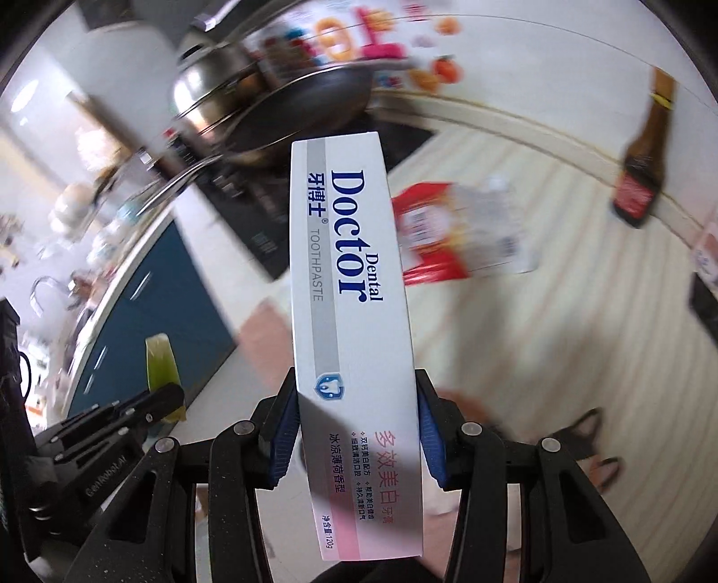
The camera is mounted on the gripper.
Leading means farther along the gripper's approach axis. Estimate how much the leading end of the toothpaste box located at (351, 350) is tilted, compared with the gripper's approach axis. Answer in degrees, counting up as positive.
62

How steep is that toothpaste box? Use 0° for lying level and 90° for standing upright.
14°

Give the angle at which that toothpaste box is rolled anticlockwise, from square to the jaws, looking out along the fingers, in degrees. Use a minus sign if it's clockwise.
5

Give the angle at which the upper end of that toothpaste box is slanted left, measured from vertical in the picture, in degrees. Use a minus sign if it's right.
5

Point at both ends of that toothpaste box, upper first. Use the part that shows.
(336, 134) and (370, 562)

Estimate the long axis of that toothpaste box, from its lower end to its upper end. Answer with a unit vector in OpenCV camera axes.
x=-0.08, y=-0.96, z=0.26

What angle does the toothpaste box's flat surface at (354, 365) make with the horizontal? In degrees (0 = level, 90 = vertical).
25°

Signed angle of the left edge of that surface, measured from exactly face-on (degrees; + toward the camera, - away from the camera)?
1

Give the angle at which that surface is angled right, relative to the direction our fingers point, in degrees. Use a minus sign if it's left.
2

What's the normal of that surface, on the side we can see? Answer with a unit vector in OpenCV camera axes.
x=0.04, y=-0.27, z=-0.96

